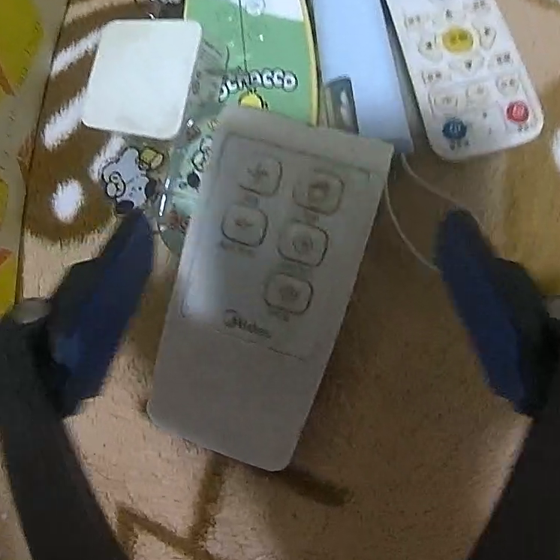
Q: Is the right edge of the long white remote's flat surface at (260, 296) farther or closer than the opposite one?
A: closer
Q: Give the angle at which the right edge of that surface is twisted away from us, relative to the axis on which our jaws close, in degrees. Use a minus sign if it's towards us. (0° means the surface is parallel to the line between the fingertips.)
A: -10
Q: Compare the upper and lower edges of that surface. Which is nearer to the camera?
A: upper
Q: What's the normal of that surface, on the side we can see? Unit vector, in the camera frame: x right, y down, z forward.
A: [-0.21, 0.22, -0.95]
